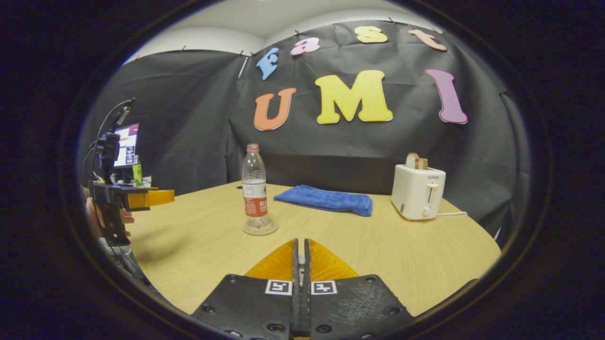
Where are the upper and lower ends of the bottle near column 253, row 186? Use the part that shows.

column 252, row 143 and column 258, row 228

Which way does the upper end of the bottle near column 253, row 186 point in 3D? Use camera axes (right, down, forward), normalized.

[-0.06, -1.00, 0.06]

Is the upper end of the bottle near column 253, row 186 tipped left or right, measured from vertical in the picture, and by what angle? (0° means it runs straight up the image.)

left by 5 degrees

